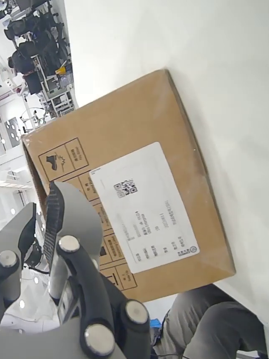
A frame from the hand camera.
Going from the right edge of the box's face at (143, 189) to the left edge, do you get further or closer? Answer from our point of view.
Closer
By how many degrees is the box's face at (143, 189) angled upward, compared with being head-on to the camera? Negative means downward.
-8
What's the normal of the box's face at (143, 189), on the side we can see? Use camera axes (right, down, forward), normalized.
(0.21, 0.09, -0.97)
